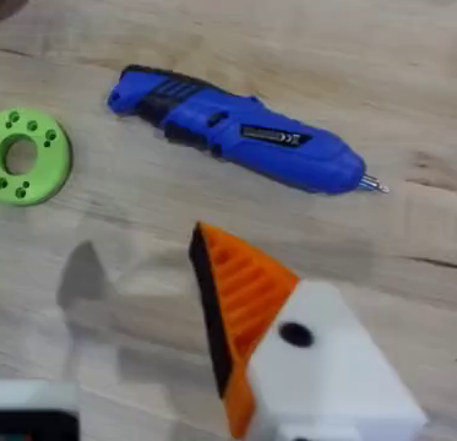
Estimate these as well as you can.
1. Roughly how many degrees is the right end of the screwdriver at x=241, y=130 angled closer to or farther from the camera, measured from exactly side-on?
0 degrees
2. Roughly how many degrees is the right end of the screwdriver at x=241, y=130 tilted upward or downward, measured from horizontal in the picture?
down by 23 degrees
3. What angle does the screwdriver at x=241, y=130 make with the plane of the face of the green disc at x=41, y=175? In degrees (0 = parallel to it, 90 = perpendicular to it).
3 degrees
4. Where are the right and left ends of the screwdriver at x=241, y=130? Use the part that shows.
x=387, y=193 and x=116, y=77
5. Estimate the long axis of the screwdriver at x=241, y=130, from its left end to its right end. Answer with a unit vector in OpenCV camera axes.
[0.89, 0.45, 0.07]
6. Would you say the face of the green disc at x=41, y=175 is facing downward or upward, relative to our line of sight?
up
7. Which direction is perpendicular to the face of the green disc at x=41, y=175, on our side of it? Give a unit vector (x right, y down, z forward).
[0.16, -0.08, -0.98]
